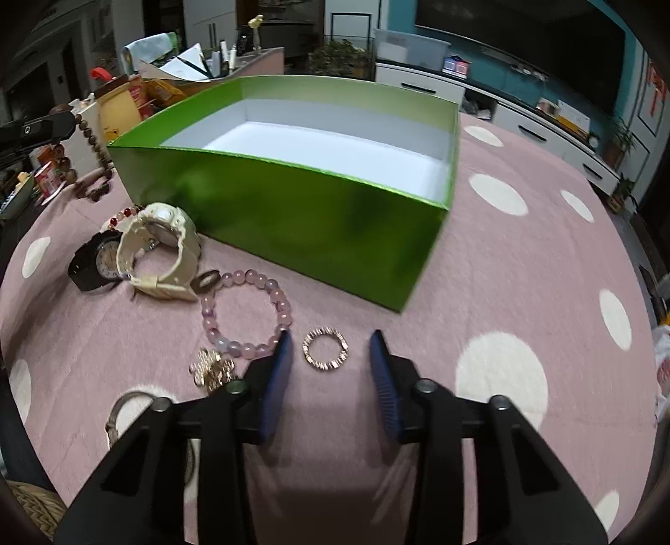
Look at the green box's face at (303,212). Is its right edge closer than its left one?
Yes.
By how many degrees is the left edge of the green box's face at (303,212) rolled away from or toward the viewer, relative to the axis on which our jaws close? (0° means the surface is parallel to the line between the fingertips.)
Away from the viewer by 25°.
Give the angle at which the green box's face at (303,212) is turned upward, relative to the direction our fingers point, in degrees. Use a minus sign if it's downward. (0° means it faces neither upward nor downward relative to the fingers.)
-38
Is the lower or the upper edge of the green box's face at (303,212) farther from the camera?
The lower edge.
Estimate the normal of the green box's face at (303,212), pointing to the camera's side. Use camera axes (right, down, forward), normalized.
(-0.41, 0.73, -0.55)
